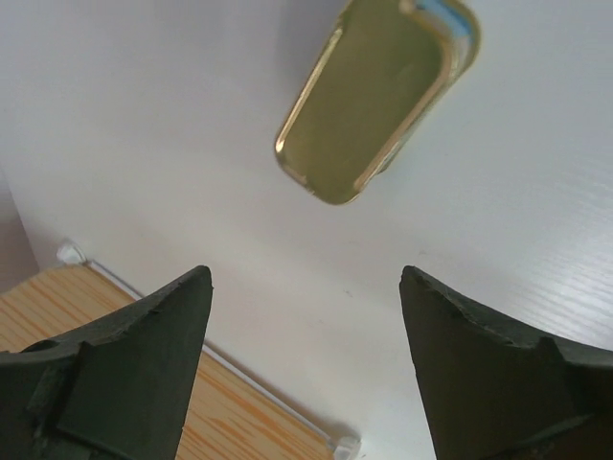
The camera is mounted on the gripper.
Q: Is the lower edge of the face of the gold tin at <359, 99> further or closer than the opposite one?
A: further
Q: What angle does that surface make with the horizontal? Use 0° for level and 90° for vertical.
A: 1 degree
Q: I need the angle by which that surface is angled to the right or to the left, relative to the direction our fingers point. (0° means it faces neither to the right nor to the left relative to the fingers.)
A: 28 degrees left
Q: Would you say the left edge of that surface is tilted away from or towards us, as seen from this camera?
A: away
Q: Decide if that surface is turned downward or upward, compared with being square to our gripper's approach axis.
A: up
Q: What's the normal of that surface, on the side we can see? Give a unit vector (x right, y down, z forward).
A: (-0.45, 0.47, -0.76)
